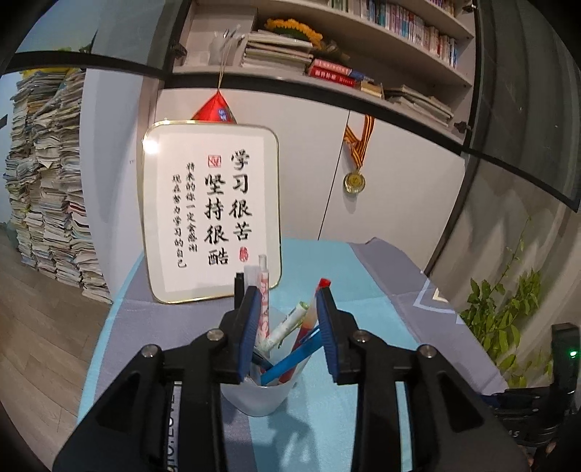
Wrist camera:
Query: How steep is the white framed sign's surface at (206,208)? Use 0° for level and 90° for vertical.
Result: 64 degrees.
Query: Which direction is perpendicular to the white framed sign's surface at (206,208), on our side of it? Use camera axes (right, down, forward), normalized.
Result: [0.47, 0.08, -0.88]
